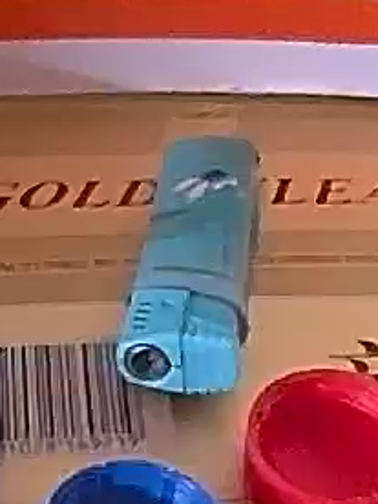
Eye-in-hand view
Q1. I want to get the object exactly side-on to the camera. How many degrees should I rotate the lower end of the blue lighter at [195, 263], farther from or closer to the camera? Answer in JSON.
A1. {"turn": "farther", "degrees": 56}

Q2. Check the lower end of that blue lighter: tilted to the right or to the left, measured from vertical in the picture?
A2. Left.

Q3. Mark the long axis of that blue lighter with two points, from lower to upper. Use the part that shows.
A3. [174, 394] and [218, 133]

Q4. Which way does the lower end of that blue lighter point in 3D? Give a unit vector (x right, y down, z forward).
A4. x=-0.10, y=0.56, z=-0.82

